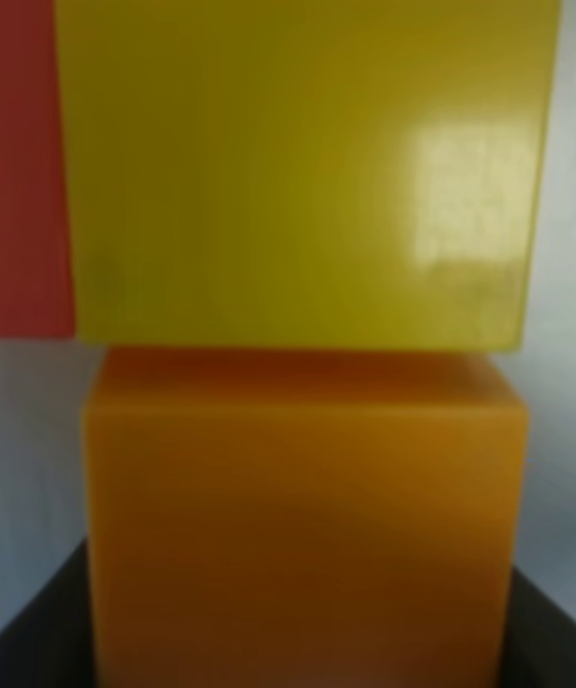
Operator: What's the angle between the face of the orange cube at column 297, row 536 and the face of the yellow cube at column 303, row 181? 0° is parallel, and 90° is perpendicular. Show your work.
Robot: Normal (right, down, forward): x=0.06, y=0.31, z=-0.95
Other normal: x=0.04, y=0.27, z=-0.96
Result: 3 degrees
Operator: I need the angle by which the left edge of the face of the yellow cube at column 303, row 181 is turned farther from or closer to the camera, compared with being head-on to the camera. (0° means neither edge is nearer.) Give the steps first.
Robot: Normal (right, down, forward): x=0.04, y=0.27, z=-0.96
Result: 3 degrees closer to the camera
